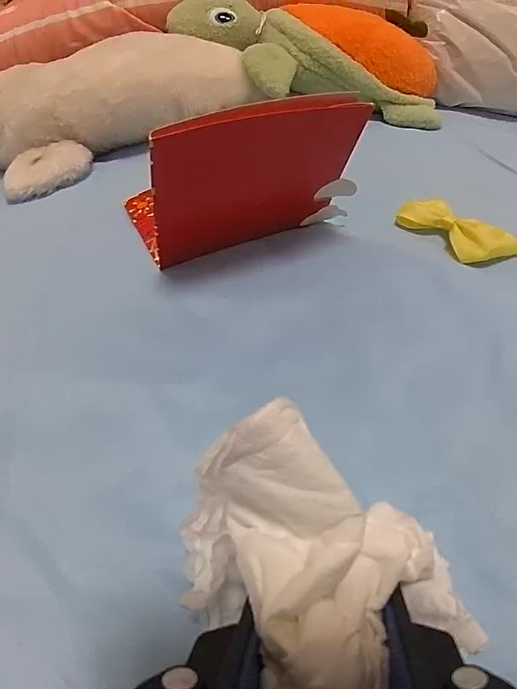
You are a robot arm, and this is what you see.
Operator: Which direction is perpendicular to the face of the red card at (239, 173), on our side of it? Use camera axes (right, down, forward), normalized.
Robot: x=0.43, y=0.84, z=-0.33
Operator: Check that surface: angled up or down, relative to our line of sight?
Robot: Down
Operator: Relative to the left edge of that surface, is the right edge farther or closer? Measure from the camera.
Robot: Farther
